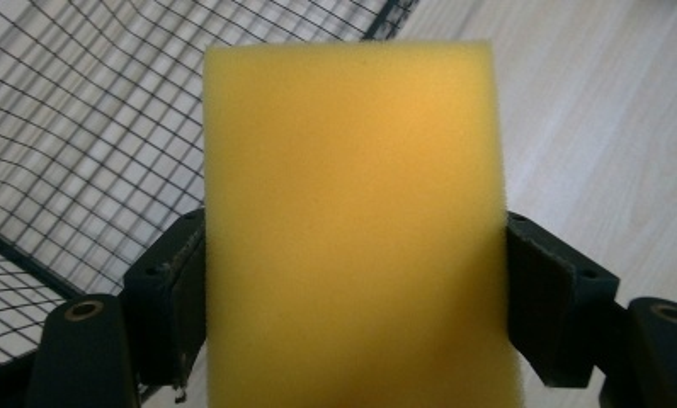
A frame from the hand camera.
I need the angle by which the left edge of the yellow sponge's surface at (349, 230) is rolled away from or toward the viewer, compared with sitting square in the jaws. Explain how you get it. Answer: Normal (right, down, forward): x=0.09, y=-0.03, z=-1.00
Line between the fingertips: x=1.00, y=0.00, z=0.06
Result: toward by 2 degrees
